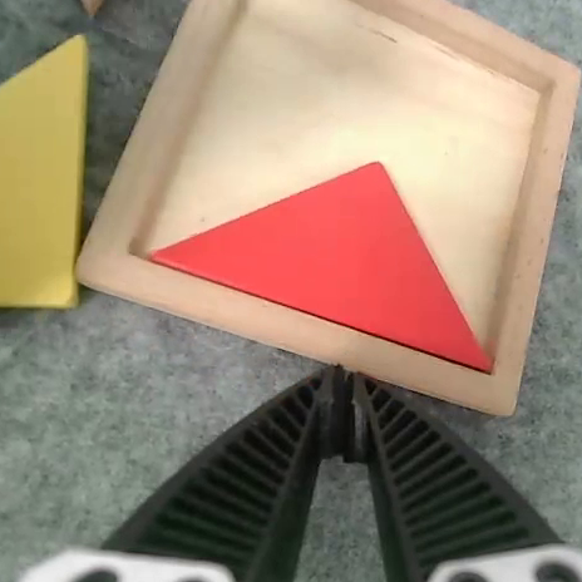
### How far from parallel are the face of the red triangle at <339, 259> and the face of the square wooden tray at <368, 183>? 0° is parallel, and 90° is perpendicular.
2 deg

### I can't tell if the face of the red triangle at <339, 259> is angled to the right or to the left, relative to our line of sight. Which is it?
to the right

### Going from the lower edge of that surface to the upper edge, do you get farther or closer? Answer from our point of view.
farther

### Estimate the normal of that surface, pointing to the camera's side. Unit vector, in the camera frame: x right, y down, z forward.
x=0.19, y=-0.23, z=-0.96

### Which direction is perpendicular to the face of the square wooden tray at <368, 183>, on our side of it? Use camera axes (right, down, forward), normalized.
x=0.16, y=-0.25, z=-0.95

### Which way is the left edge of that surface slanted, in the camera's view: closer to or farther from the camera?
closer to the camera

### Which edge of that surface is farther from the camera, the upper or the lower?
the upper edge

